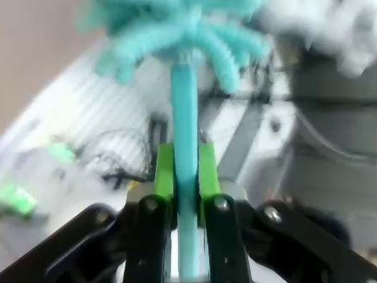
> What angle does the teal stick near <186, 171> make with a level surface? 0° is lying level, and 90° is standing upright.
4 degrees.
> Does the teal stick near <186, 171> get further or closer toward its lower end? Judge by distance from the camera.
Further.
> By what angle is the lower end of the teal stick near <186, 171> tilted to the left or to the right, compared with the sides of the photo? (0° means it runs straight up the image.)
To the right by 2 degrees.
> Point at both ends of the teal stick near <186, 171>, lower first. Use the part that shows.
<190, 278> and <182, 64>
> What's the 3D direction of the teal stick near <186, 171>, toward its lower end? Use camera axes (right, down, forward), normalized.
x=0.03, y=0.92, z=0.40
